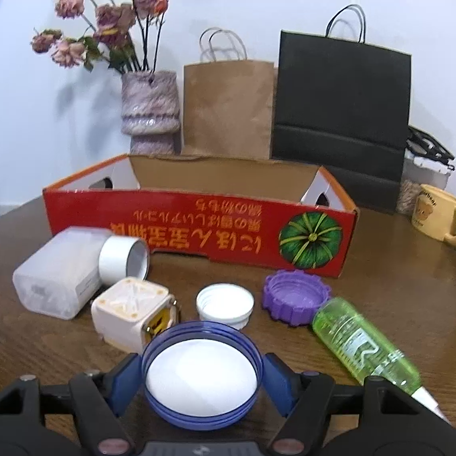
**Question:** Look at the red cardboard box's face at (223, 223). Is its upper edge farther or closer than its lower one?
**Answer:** Closer

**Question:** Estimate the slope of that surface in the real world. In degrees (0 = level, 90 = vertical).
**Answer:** 87°

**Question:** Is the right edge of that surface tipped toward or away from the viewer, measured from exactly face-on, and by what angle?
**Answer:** Toward by 10°

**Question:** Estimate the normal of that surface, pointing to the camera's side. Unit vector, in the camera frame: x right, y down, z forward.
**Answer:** [-0.14, 0.42, -0.90]

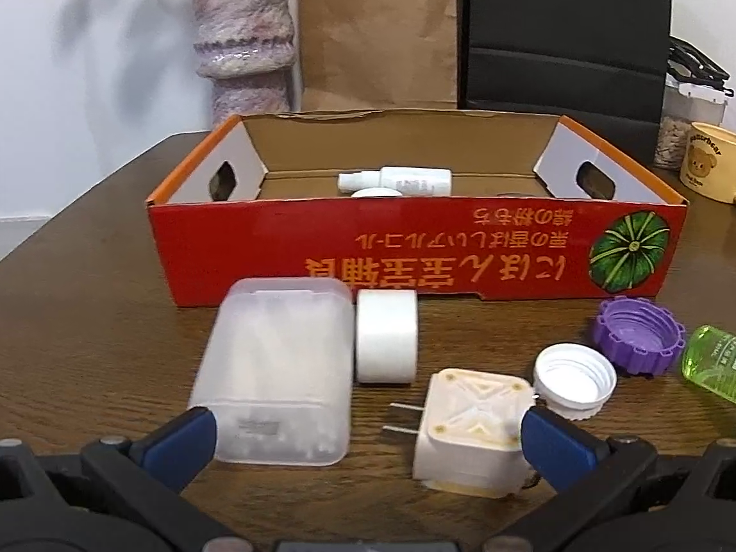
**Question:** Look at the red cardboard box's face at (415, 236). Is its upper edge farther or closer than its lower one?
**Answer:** Closer

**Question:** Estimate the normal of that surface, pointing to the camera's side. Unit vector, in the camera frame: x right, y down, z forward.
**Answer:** [0.02, 0.57, -0.82]

